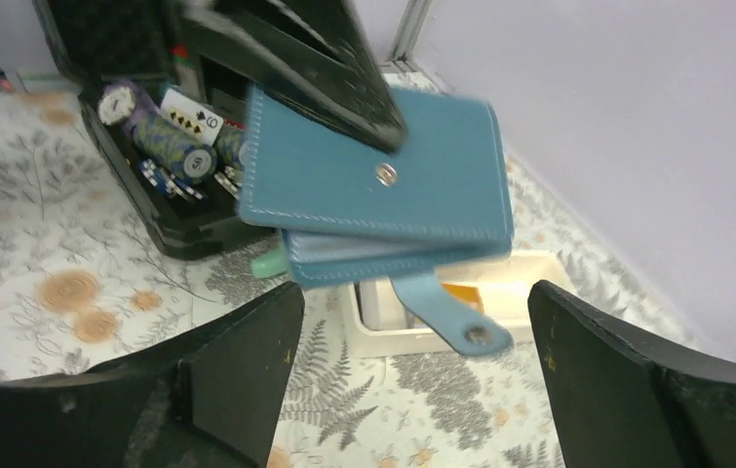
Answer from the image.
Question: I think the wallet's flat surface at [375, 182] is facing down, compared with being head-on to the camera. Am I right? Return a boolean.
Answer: false

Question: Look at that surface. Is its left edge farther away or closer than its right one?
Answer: closer

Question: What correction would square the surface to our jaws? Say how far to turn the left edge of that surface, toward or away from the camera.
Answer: turn it 21 degrees away from the camera

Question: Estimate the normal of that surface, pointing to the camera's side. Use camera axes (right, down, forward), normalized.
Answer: [0.25, -0.37, -0.90]

